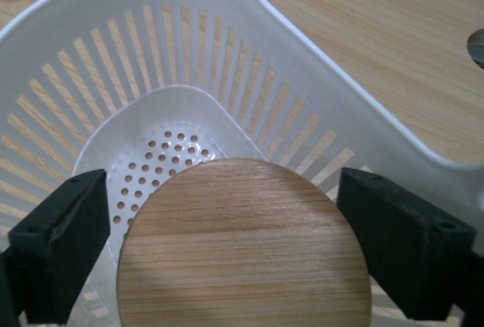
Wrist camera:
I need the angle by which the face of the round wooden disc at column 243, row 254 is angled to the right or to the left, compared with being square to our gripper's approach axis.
2° left
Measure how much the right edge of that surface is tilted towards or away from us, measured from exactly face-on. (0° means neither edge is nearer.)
8° away
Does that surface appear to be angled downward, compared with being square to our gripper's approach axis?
Nope
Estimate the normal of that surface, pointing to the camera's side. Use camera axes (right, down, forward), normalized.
x=0.13, y=-0.37, z=-0.92
